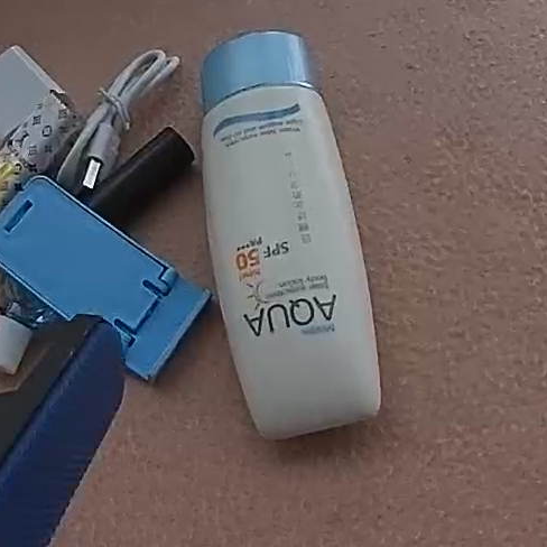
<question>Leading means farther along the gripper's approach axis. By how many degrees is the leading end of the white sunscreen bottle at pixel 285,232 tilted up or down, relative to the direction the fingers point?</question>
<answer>Up by 41 degrees</answer>
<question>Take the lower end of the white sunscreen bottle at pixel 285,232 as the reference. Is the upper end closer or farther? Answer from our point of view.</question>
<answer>Farther</answer>
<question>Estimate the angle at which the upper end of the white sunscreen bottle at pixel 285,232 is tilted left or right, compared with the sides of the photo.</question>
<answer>Left by 10 degrees</answer>
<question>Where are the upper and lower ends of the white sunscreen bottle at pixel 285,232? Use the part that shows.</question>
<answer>253,32 and 324,430</answer>
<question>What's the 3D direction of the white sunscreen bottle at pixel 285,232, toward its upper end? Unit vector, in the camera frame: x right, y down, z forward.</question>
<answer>(-0.15, -0.90, 0.40)</answer>
